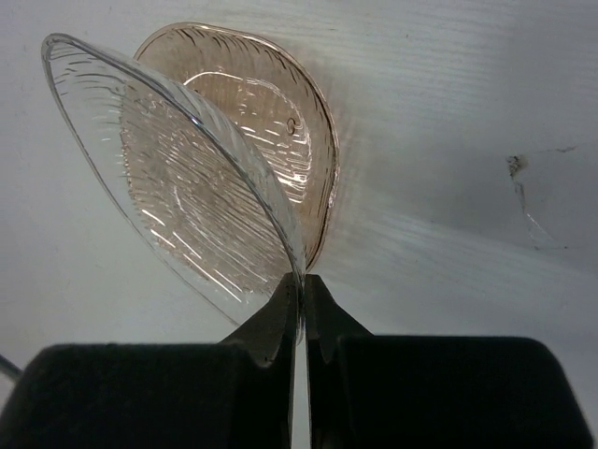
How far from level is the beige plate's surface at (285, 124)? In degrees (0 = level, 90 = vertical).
7°
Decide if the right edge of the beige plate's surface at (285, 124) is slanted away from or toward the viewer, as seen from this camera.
Toward
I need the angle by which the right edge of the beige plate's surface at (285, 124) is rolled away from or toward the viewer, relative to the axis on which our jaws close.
Toward by 20°
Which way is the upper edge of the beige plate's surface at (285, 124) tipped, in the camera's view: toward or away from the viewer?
Toward
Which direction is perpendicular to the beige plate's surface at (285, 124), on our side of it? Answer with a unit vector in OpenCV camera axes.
[-0.35, 0.38, -0.86]
